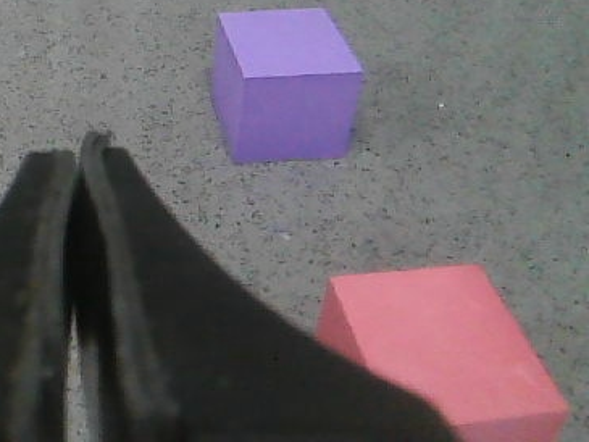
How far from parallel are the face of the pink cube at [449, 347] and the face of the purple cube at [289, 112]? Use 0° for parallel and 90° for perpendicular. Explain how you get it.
Normal (right, down, forward): (0.15, -0.67, -0.72)
Other normal: (0.26, 0.73, -0.63)
Result: 90°
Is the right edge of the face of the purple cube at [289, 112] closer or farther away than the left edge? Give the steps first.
Normal (right, down, forward): (0.26, 0.73, -0.63)
Result: farther away
